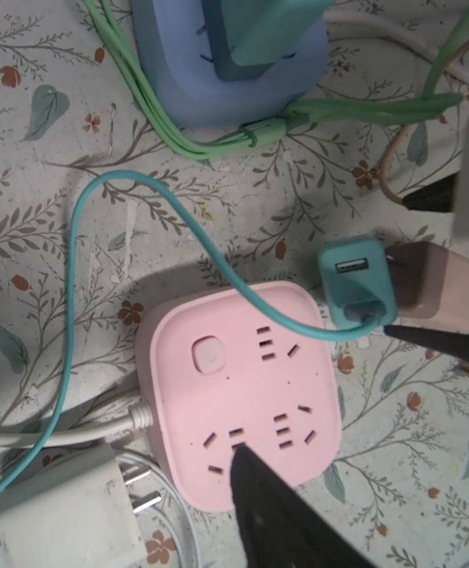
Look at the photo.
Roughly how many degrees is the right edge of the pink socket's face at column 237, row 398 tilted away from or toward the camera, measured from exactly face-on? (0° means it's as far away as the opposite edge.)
33 deg away from the camera

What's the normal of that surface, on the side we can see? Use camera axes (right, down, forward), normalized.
[0.54, -0.04, -0.84]

